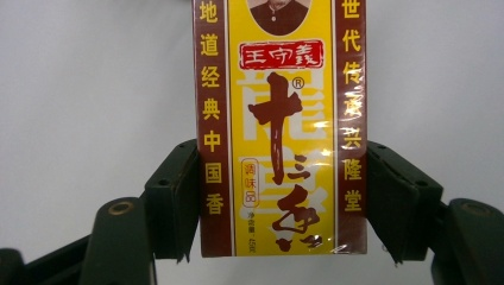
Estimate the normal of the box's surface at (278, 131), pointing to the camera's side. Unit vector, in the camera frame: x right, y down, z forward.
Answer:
x=-0.02, y=0.07, z=-1.00
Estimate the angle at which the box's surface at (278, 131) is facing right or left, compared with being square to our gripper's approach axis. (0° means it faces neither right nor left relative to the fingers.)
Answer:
Left by 1°
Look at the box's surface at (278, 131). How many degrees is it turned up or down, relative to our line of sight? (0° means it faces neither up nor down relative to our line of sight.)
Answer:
Down by 1°
